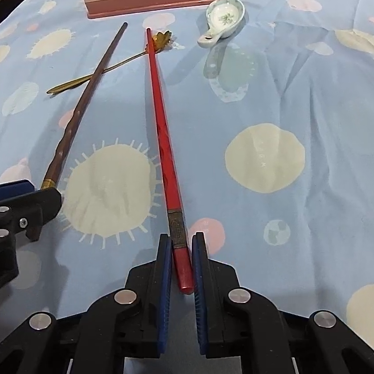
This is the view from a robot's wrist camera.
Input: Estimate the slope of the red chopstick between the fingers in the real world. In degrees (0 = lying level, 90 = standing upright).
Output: 3°
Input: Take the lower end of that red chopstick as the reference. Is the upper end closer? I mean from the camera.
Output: No
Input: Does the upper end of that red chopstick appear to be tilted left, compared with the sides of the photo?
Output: Yes
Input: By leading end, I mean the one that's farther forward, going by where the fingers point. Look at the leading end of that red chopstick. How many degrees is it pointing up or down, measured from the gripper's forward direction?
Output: Up by 40°
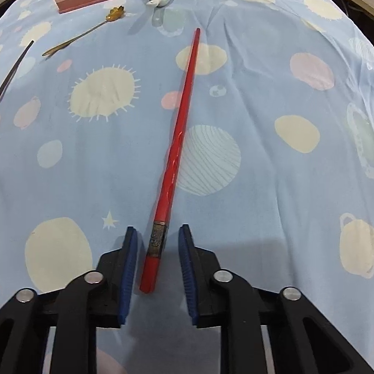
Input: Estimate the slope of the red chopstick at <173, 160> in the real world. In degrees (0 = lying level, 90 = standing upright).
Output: 2°
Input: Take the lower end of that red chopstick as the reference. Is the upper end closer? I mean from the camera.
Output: No
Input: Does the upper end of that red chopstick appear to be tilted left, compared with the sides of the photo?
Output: No
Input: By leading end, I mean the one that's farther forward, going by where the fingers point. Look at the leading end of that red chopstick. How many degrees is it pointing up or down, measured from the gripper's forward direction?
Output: Up by 52°
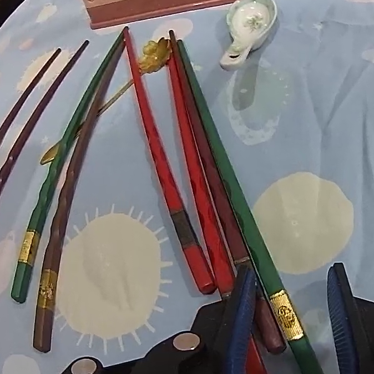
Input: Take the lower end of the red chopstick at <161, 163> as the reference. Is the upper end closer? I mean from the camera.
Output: No
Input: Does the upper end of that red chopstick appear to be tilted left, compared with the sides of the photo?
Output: Yes
